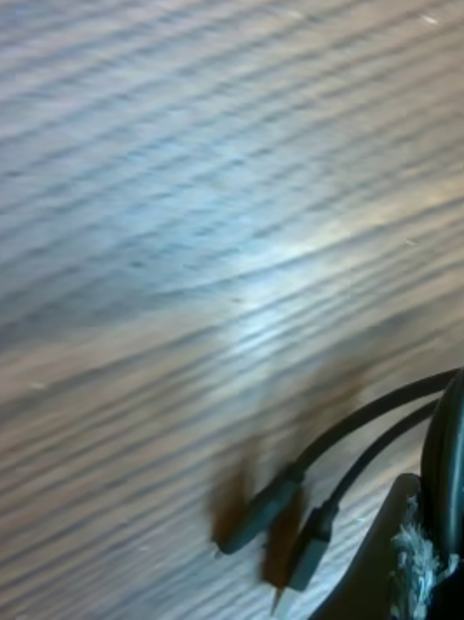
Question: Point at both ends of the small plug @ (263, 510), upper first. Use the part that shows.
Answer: (300, 470) and (224, 553)

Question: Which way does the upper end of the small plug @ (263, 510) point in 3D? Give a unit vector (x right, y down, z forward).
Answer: x=0.72, y=-0.69, z=0.10

